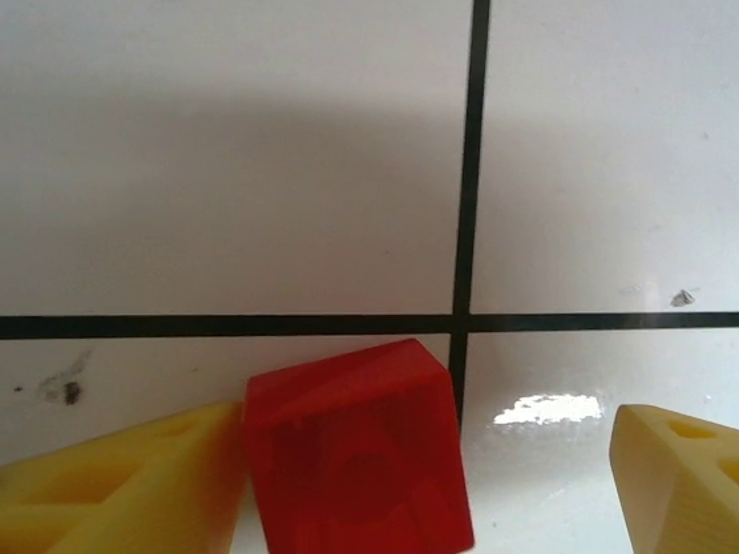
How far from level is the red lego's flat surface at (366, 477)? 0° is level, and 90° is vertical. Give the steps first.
Normal (right, down, forward): (0.16, 0.09, -0.98)
Up: (0.18, 0.17, -0.97)
Result: 5 deg.
